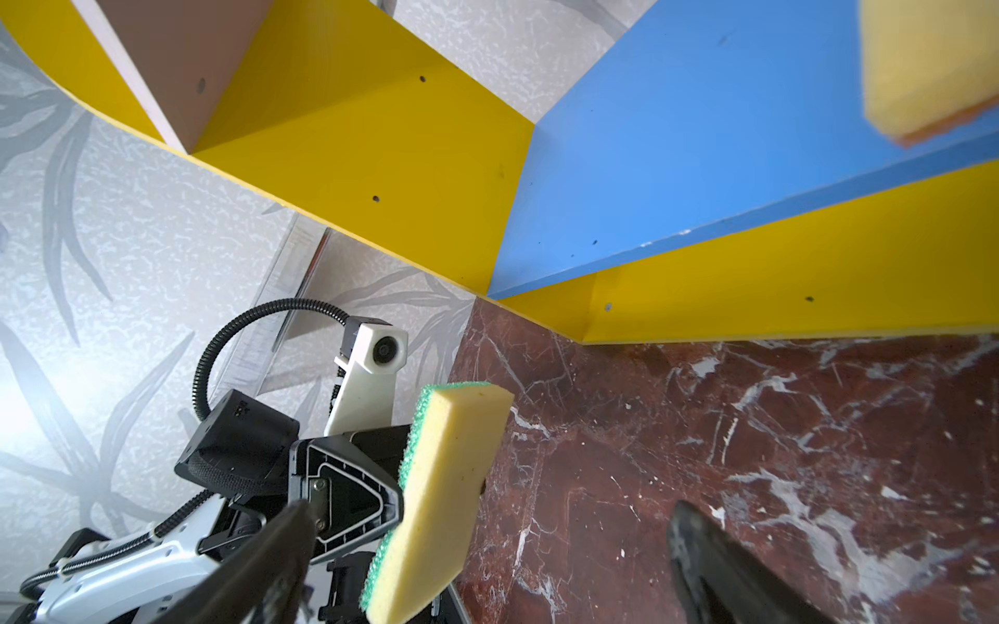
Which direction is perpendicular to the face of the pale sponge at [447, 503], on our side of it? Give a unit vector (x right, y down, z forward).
(0.75, 0.28, -0.60)
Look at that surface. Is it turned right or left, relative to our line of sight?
right
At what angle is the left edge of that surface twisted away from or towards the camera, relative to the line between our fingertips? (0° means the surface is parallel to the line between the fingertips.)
46 deg towards the camera
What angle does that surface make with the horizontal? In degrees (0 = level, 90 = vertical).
62 deg
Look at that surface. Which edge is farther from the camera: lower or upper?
the lower edge
